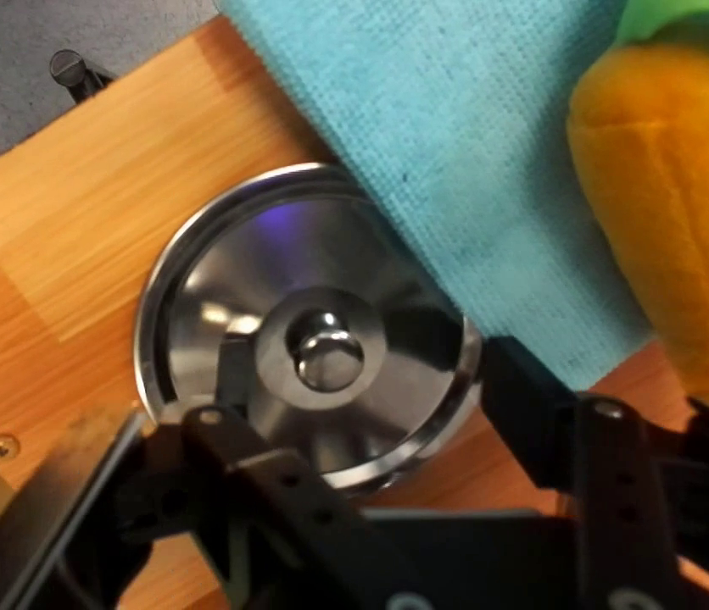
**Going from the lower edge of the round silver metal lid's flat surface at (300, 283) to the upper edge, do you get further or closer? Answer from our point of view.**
closer

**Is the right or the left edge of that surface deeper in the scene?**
right

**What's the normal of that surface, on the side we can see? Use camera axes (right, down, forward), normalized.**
[0.22, 0.26, -0.94]

